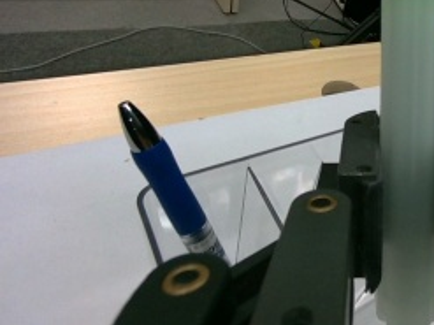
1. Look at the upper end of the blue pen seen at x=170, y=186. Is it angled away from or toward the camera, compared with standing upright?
away
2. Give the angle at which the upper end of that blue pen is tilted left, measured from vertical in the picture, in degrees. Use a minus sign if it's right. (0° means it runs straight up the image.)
29
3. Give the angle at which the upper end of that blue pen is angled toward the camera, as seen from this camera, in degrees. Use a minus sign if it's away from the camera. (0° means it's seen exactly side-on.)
30
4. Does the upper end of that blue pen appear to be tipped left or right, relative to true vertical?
left
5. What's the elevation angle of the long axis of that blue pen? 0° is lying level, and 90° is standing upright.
61°
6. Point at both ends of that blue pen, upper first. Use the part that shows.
x=123, y=102 and x=216, y=267
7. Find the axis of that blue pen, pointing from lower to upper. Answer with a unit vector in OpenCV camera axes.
x=-0.36, y=-0.80, z=-0.48
